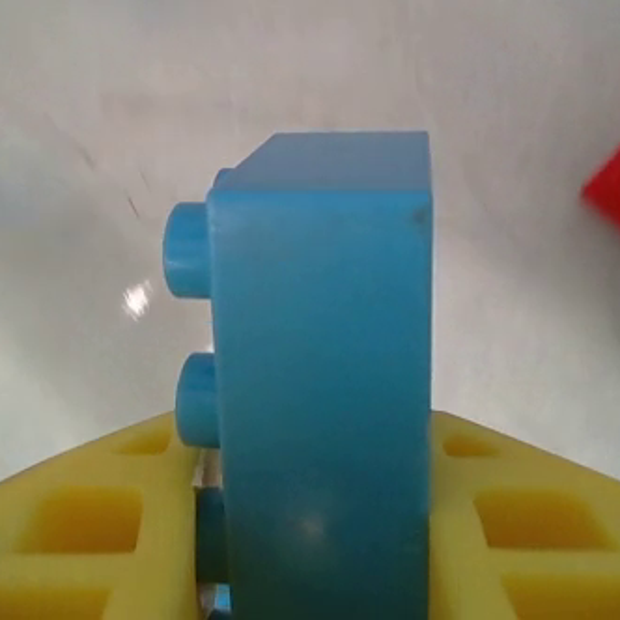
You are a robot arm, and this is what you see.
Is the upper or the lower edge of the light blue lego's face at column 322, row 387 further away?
the lower edge
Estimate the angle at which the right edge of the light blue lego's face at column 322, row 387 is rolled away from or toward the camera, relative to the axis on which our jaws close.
7° toward the camera
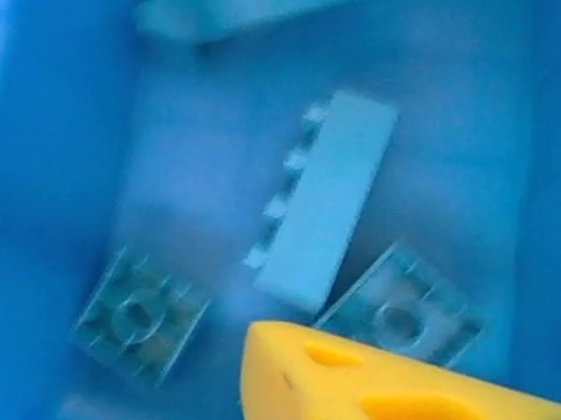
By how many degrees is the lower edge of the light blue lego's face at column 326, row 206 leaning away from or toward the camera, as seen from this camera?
10° toward the camera
